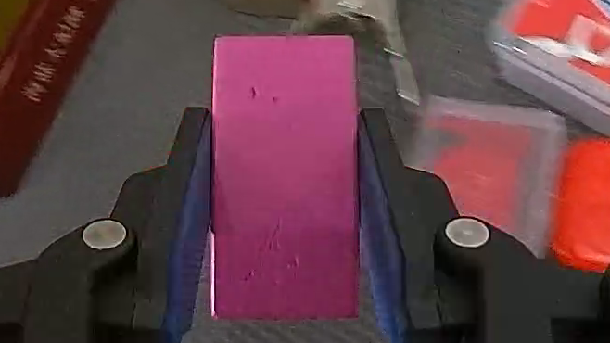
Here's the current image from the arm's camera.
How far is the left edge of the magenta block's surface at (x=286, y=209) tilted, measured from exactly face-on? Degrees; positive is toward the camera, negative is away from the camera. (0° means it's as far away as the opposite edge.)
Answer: -2
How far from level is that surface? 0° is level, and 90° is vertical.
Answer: 25 degrees.
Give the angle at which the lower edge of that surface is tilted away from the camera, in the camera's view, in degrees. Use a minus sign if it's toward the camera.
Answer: 3
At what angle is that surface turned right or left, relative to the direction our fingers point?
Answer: 3 degrees left.
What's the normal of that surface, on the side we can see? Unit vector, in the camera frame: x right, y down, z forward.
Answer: (0.00, -0.01, -1.00)
